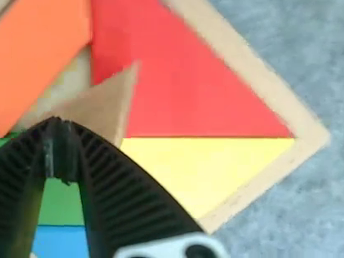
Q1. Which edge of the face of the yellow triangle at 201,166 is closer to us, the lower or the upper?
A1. Upper.

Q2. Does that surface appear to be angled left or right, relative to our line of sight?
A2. Right.

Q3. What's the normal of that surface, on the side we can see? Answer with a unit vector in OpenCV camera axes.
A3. x=0.21, y=0.43, z=-0.88

